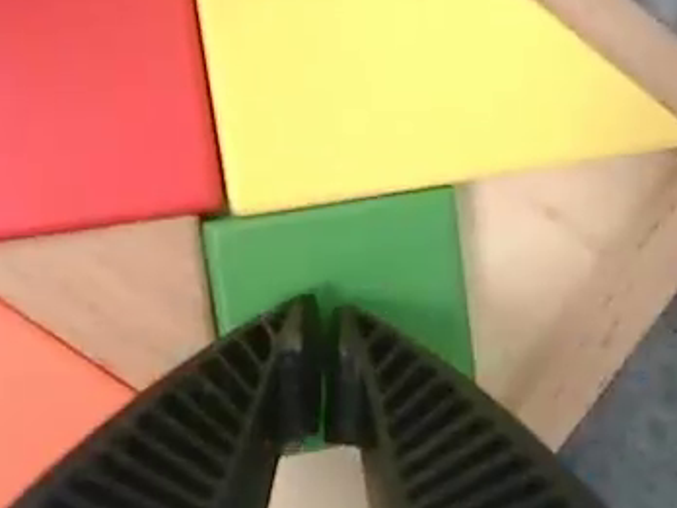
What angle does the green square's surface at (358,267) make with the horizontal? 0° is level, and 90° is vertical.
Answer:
3°
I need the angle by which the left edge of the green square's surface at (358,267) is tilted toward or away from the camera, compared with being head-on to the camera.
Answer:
toward by 7°
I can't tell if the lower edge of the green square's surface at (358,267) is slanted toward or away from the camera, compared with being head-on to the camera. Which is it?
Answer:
away
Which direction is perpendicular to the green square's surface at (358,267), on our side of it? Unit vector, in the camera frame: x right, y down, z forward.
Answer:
x=0.10, y=0.19, z=-0.98
